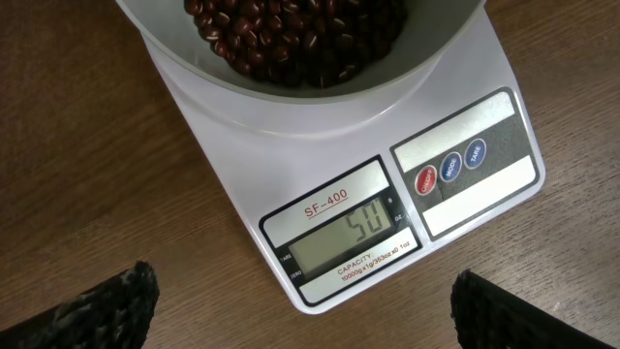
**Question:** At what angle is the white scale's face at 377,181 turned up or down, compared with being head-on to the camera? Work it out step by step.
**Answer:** Normal (right, down, forward): (0.11, 0.16, -0.98)
Result: 11° down.

